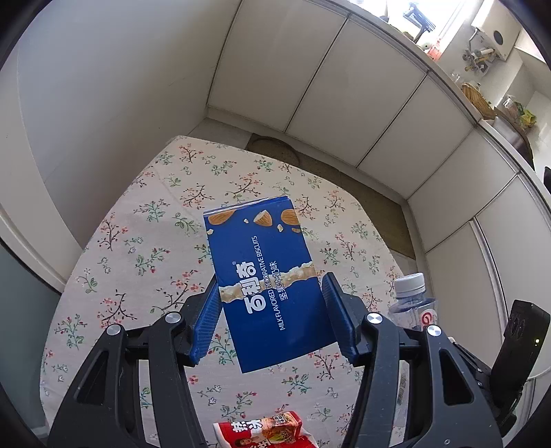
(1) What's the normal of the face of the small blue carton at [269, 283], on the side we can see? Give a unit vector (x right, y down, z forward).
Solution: [0.08, -0.41, -0.91]
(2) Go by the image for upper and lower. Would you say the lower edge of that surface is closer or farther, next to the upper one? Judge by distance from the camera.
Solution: Closer.
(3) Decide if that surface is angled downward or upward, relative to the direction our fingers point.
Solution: Upward.
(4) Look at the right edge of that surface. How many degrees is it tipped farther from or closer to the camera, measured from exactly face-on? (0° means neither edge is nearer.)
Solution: Farther from the camera by 3 deg.
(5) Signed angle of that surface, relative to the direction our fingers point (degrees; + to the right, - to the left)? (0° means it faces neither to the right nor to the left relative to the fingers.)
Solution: 5
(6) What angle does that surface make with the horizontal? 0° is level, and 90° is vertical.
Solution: 20 deg.
